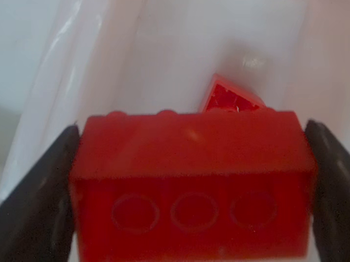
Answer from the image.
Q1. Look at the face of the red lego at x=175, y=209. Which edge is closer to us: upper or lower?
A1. the upper edge

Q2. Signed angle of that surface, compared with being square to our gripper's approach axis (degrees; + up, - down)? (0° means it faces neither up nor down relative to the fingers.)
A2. 17

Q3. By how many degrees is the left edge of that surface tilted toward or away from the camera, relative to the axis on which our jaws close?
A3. 5 degrees toward the camera

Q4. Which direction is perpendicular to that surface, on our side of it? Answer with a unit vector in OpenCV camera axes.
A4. x=0.06, y=0.59, z=-0.80

